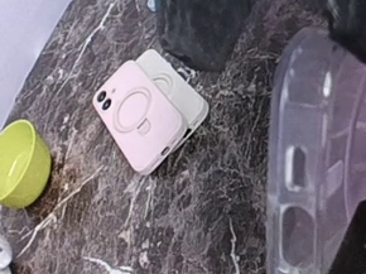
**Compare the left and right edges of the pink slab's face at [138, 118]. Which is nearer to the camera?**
right

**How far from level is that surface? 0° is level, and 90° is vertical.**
2°

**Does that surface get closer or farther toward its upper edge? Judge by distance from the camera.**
farther

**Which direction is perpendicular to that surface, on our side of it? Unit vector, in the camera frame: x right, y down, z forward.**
x=-0.57, y=-0.45, z=-0.69

